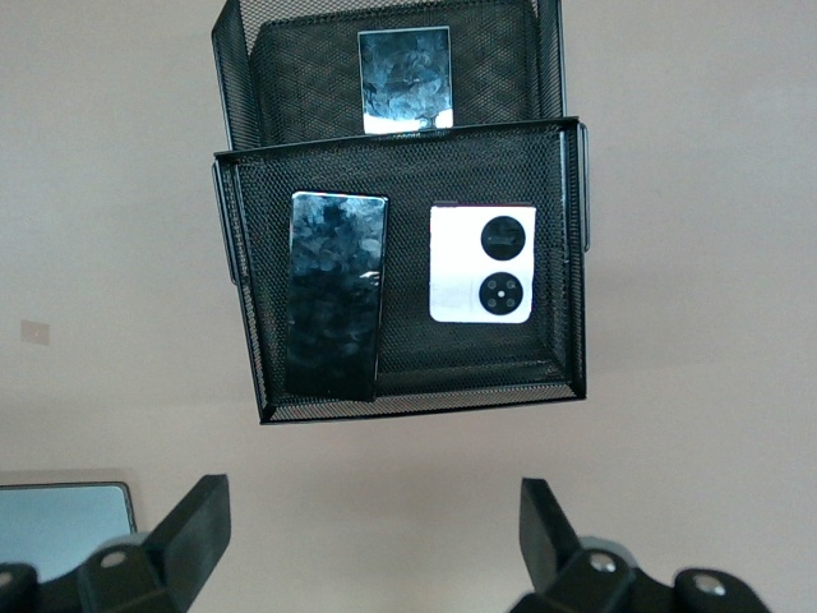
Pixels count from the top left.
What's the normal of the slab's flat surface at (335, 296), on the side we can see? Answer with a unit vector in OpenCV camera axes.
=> (-0.05, 0.20, -0.98)
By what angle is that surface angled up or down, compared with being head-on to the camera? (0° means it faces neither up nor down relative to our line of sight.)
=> 11° down
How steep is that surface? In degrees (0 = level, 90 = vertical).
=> 2°
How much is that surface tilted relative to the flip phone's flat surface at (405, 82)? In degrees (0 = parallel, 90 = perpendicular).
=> 5°
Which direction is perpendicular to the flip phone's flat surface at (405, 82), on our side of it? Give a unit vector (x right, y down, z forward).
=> (-0.07, 0.29, -0.96)
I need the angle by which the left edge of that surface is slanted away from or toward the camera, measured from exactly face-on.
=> 4° away from the camera
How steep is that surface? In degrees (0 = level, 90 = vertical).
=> 6°
